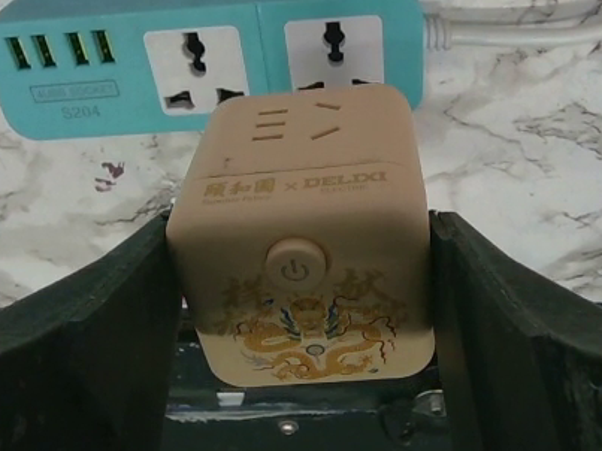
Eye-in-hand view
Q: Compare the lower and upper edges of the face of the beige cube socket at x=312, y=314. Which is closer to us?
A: upper
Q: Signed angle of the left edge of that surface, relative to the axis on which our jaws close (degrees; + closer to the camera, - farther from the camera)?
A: 0
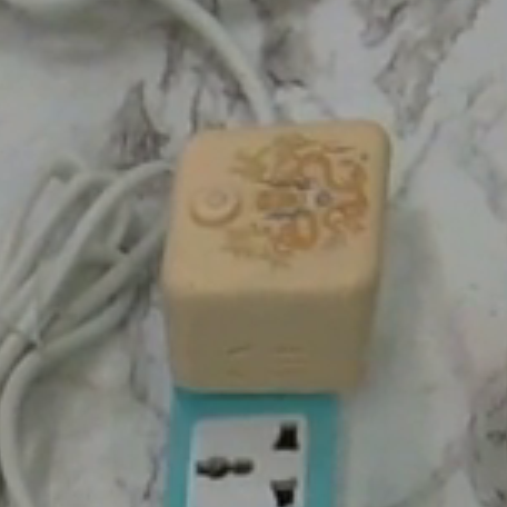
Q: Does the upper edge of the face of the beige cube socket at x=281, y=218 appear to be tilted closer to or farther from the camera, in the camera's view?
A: farther
